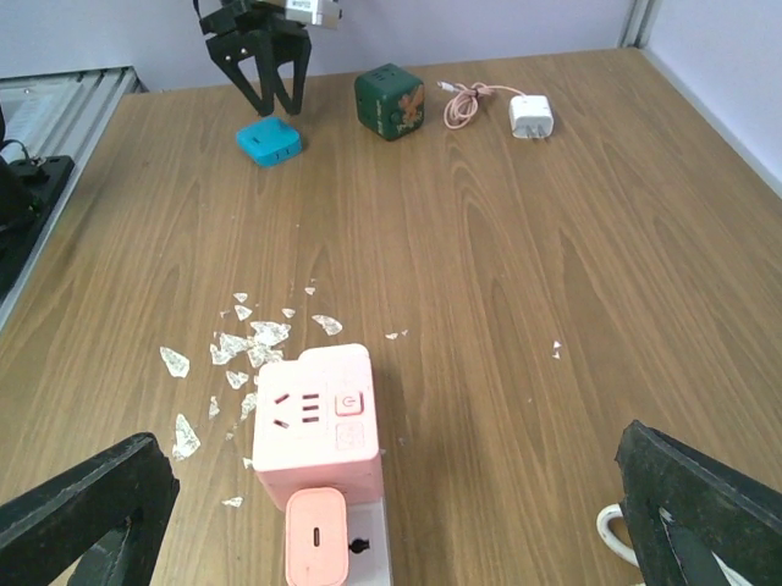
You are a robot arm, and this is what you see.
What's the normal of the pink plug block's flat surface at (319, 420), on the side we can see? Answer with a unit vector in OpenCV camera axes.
(-0.02, -0.65, -0.76)
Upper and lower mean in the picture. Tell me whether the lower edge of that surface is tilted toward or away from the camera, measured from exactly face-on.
Toward.
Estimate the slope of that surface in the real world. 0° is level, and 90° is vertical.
2°.
